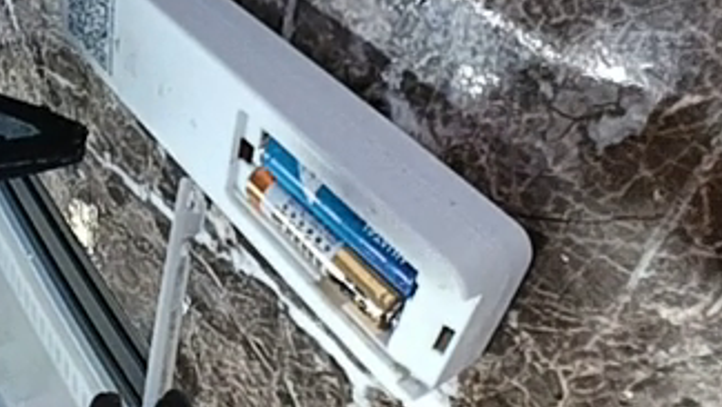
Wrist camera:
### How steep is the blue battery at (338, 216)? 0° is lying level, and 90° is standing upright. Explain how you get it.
Ends: left (258, 143); right (417, 289)
Axis, right to left (right, down, forward): (-0.67, -0.58, 0.46)
Up: (-0.72, 0.32, -0.62)
Result: 0°

